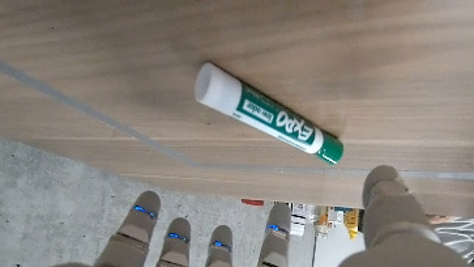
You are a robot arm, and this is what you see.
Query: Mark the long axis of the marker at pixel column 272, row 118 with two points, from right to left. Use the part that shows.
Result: column 341, row 155 and column 196, row 78
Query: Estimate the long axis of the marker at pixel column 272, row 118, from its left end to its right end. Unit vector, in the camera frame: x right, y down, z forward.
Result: [0.81, 0.29, 0.52]
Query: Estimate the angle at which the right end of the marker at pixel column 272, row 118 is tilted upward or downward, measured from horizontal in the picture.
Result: 28 degrees down
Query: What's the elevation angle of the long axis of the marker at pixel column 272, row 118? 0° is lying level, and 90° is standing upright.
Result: 1 degree
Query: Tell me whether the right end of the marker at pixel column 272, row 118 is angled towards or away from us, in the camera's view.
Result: away
